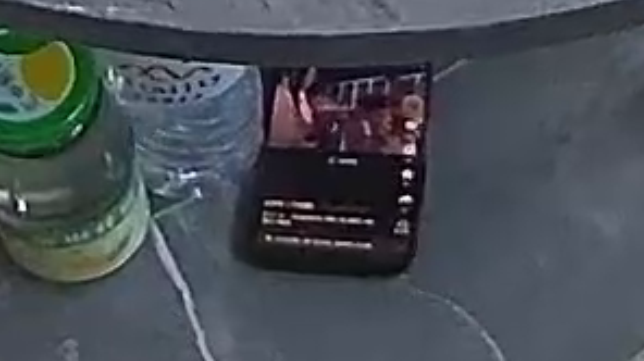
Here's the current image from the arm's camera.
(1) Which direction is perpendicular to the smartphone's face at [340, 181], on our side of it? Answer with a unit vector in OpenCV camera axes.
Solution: x=0.04, y=-0.25, z=-0.97
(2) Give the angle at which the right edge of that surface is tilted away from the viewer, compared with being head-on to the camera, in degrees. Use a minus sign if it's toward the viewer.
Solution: 3
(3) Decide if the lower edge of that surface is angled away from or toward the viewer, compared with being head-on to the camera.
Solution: Toward
